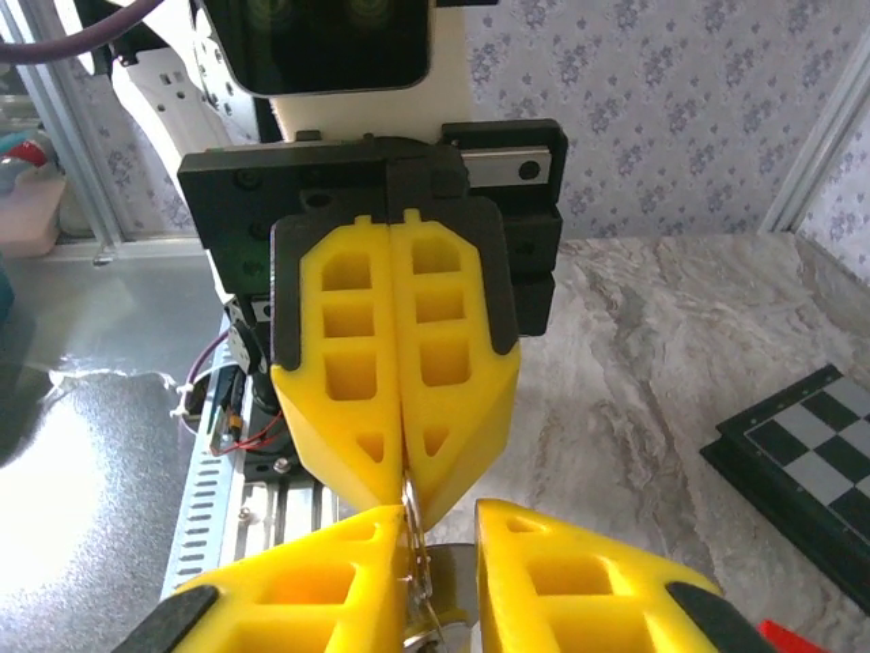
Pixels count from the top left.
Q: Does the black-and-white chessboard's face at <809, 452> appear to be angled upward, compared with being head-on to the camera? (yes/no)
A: yes
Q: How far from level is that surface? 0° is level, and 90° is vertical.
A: 0°
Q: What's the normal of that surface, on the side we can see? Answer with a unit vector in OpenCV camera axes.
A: (0.05, -0.73, -0.68)
